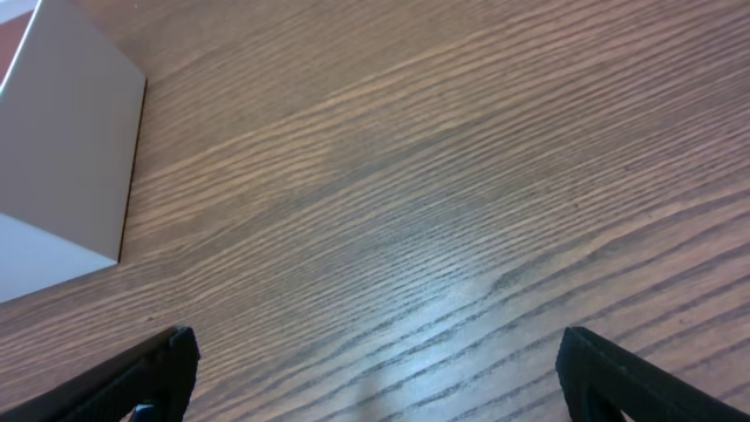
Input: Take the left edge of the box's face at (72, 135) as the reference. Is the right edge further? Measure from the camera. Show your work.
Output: Normal (right, down, forward): (0.95, -0.31, -0.08)
Result: Yes
